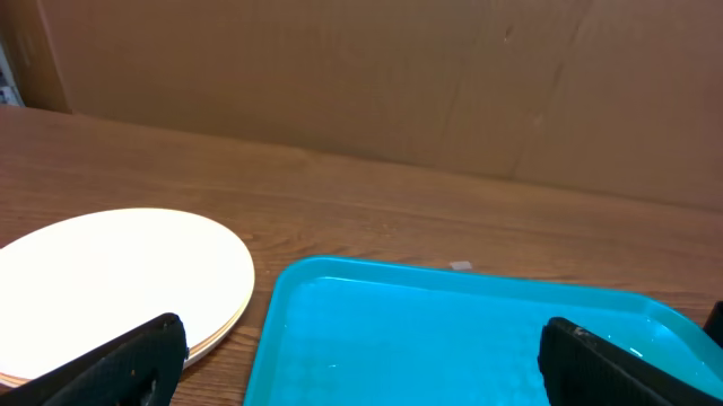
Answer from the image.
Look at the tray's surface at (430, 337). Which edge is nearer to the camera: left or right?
left
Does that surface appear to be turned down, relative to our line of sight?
no
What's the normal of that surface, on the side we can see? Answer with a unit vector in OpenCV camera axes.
(0.16, -0.85, -0.50)
